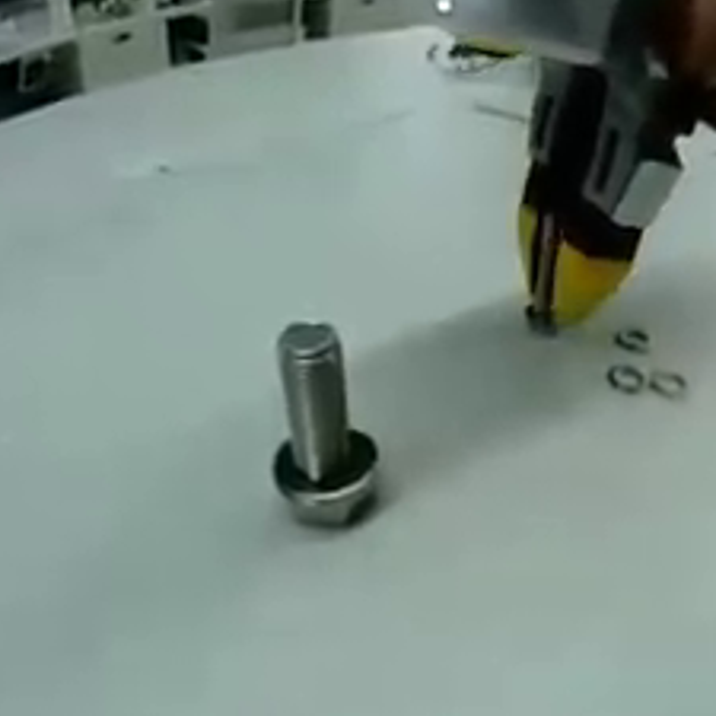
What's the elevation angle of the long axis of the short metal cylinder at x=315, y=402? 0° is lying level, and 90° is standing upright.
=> 86°.
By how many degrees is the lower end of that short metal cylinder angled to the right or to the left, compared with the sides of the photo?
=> To the right by 6°.
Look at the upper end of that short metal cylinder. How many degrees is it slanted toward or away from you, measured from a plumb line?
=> Away from me by 4°.
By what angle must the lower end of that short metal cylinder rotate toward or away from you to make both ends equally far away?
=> Turn it toward me by 35°.
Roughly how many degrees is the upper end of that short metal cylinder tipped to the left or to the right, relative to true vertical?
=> To the right by 1°.
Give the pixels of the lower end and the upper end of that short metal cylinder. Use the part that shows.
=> x=324, y=482 and x=307, y=321
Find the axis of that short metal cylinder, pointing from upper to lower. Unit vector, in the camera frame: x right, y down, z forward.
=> x=0.05, y=0.85, z=0.52
